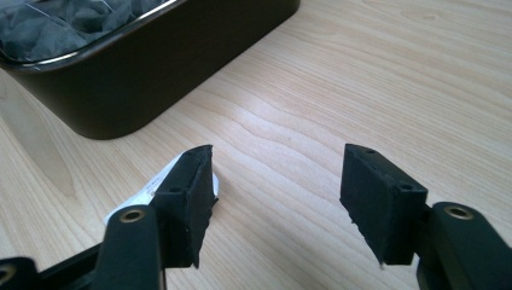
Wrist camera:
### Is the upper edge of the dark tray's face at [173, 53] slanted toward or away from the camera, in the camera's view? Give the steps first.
Normal (right, down, forward): x=0.73, y=0.53, z=-0.43
Result: toward

